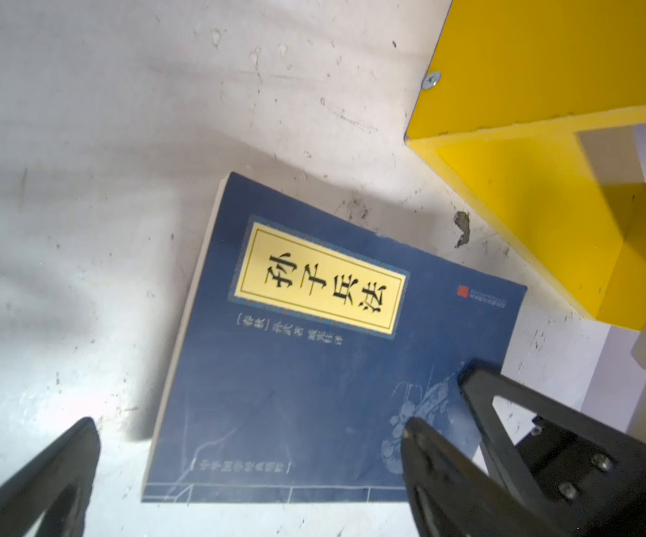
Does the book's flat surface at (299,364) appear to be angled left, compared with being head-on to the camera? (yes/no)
No.
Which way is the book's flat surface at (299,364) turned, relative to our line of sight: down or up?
Down.
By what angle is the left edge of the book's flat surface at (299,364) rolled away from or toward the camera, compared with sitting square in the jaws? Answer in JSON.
{"direction": "toward", "degrees": 19}
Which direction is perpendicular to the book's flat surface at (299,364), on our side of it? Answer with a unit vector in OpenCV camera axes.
x=0.53, y=0.12, z=-0.84
